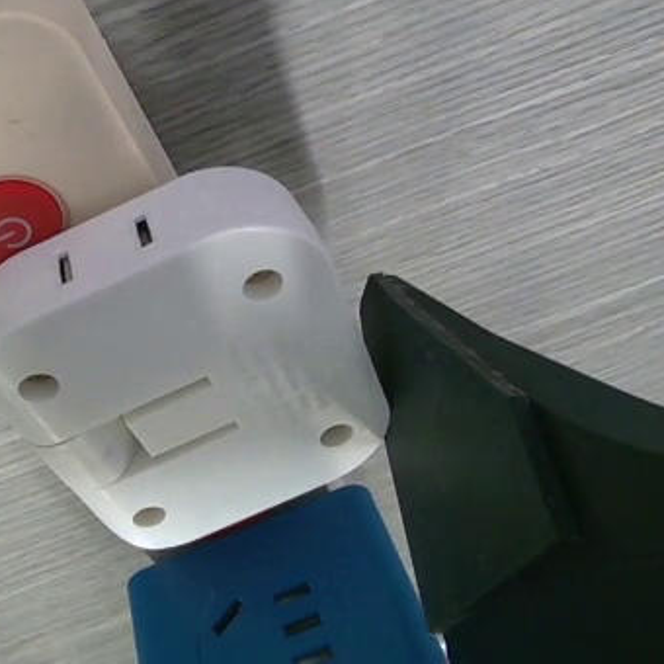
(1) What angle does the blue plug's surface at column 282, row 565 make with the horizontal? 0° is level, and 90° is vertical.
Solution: 85°
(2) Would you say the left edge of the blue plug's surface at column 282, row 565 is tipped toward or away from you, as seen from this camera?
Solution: away from me
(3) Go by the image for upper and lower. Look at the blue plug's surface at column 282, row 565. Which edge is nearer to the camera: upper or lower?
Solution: the lower edge
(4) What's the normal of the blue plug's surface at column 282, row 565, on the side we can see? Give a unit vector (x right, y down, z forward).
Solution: [-0.14, -0.58, -0.80]
